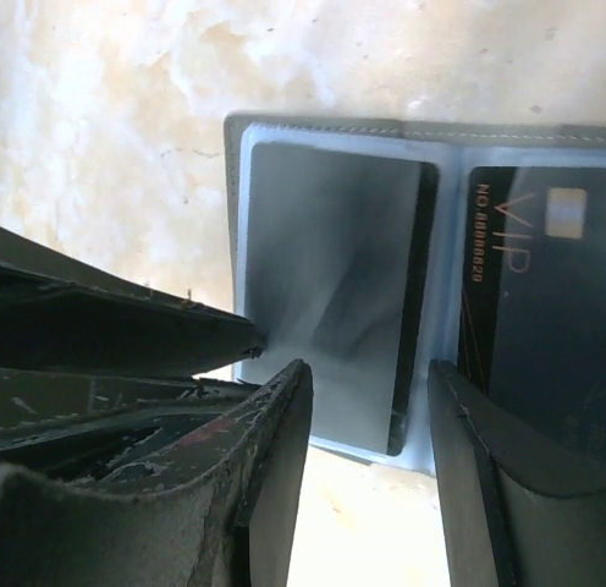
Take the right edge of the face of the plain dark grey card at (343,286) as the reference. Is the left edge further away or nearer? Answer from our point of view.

further away

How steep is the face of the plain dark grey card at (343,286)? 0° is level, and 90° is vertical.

8°

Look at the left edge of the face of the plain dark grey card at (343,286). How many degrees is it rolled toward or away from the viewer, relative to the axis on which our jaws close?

24° away

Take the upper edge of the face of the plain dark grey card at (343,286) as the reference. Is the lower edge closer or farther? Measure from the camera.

farther

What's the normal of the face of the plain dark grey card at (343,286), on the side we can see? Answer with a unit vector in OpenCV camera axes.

[-0.53, 0.17, -0.83]

